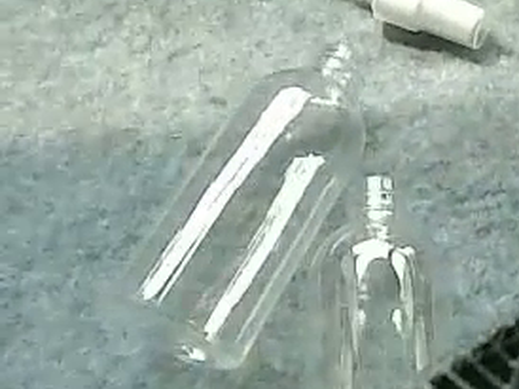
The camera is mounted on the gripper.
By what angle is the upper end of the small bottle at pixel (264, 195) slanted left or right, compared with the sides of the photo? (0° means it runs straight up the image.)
32 degrees right

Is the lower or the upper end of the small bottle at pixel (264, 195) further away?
Upper

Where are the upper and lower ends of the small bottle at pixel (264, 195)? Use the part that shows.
(355, 50) and (167, 351)

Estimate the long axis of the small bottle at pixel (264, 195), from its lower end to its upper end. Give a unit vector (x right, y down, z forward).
x=0.46, y=-0.80, z=0.38

